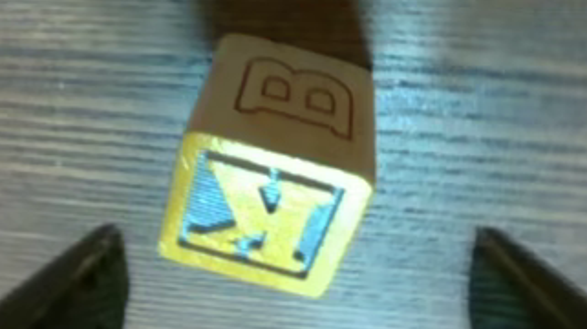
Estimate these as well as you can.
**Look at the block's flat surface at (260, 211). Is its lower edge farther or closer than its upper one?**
Farther

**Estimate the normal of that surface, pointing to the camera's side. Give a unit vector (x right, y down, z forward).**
[-0.07, 0.60, -0.80]

